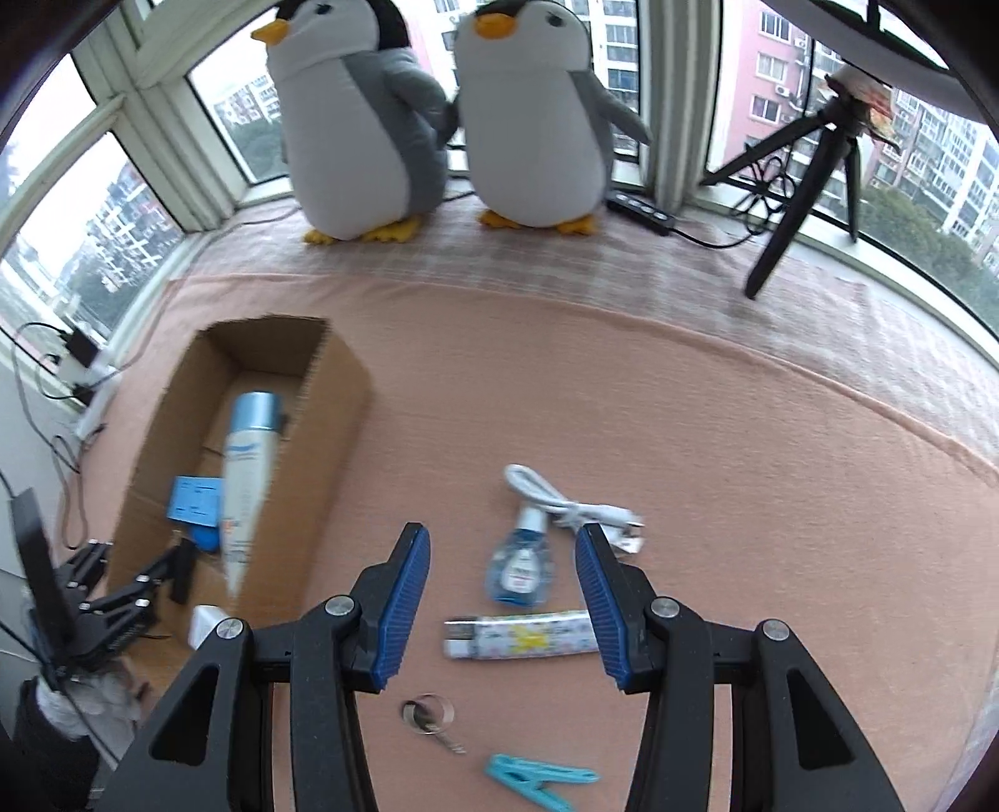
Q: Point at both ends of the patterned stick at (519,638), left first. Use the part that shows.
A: (442,640) and (596,630)
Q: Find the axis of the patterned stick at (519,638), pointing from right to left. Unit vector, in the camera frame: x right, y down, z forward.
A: [-0.98, 0.13, 0.12]
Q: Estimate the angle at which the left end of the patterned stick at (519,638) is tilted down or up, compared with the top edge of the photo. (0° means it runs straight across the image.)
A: 4 degrees down.
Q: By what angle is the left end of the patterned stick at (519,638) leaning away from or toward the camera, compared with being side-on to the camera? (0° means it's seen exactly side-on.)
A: 7 degrees away from the camera.
